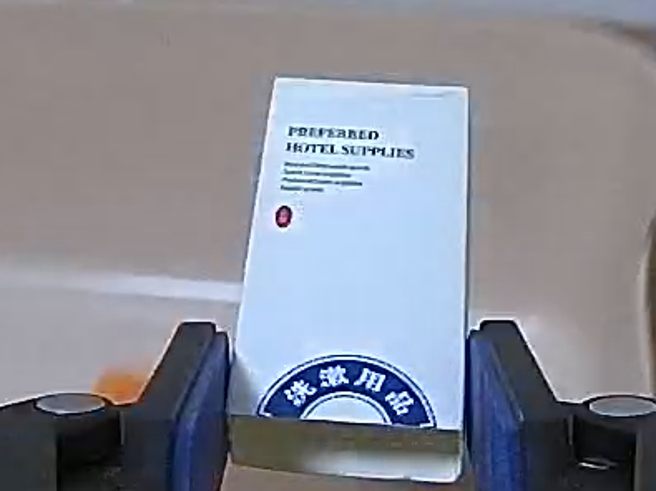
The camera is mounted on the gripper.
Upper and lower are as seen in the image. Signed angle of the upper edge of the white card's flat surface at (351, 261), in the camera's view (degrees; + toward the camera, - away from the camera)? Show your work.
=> Normal (right, down, forward): (-0.01, -0.55, -0.83)
Result: -33
